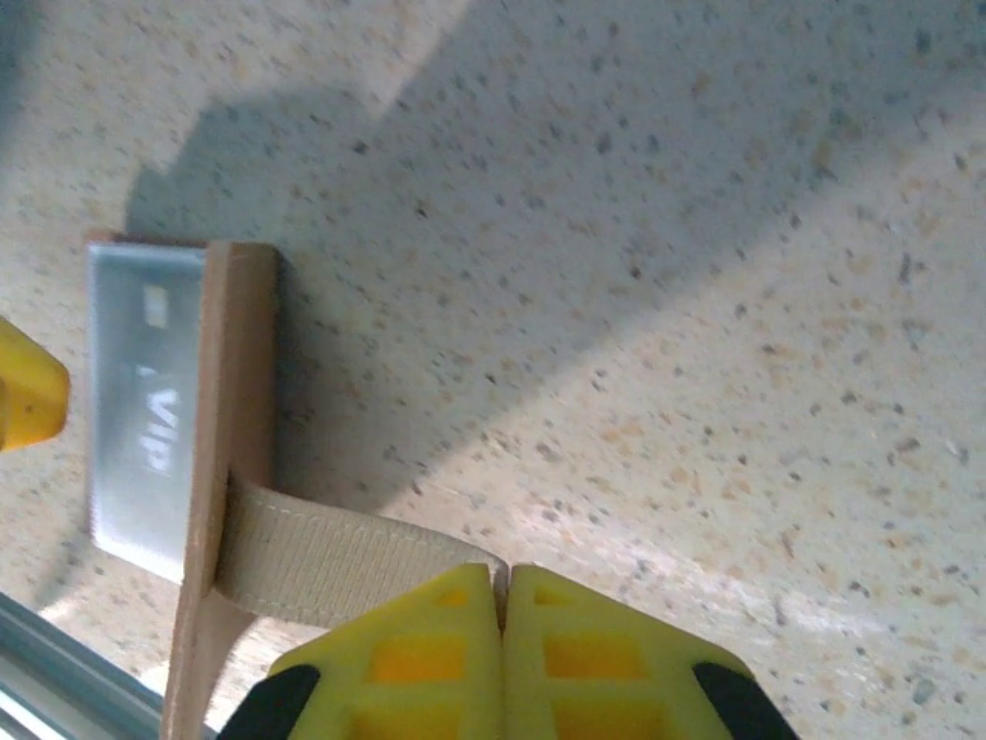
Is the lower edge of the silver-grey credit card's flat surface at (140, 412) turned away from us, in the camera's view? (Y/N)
Y

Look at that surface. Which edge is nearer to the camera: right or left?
Right.

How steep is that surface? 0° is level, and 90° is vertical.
1 deg.

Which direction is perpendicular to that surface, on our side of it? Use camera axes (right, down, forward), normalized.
[-0.40, 0.09, -0.91]

